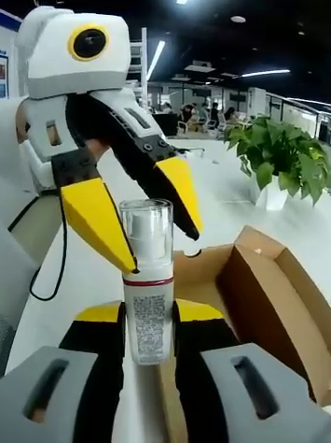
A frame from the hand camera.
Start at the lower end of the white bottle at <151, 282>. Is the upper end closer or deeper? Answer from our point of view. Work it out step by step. Ends: upper <152, 199>; lower <150, 364>
Axis, lower to upper (right, down, forward): x=0.02, y=-0.99, z=-0.12
Result: Closer.
